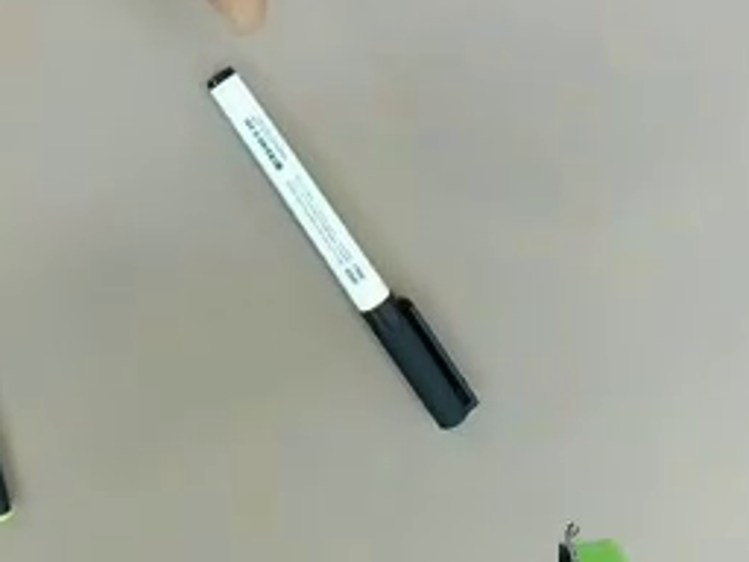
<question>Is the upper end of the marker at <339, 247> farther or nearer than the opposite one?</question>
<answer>nearer</answer>
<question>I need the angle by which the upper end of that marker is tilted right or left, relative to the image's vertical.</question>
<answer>36 degrees left</answer>
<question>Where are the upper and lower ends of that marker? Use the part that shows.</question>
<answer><213, 76> and <462, 421></answer>
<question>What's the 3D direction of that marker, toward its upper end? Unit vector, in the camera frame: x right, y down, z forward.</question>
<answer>(-0.57, -0.79, -0.23)</answer>
